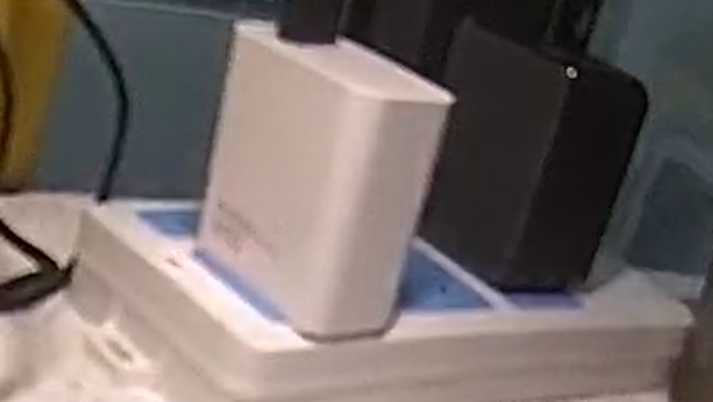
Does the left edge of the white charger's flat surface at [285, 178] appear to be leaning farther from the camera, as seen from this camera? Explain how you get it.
Normal (right, down, forward): [-0.63, 0.06, -0.77]
Result: Yes
